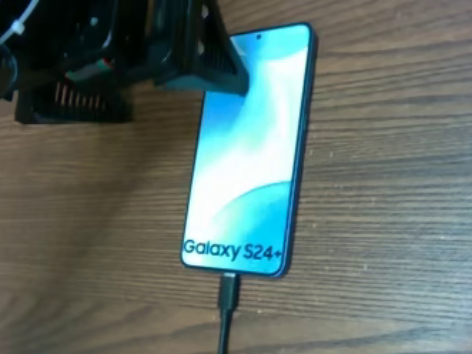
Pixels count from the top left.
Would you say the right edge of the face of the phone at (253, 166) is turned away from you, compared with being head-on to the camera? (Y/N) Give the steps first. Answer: Normal (right, down, forward): [-0.48, -0.26, -0.84]
Result: N
